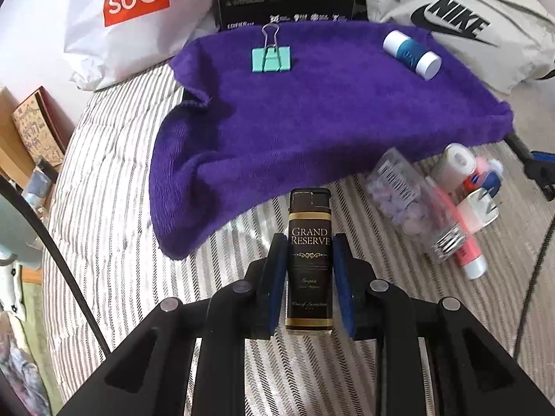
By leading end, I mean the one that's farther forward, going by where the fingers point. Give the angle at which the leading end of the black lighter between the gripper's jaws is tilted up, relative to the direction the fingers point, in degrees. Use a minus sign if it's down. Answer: 46
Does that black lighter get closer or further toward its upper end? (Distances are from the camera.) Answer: further
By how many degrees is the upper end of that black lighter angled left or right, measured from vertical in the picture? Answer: left by 2°
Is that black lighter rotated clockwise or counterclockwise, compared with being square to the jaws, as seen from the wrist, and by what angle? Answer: counterclockwise by 3°
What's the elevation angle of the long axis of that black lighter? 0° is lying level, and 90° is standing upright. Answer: 2°
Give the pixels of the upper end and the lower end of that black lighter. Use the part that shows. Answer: [307, 187] and [312, 334]
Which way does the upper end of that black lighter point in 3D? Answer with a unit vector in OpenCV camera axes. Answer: [0.02, -0.93, 0.38]
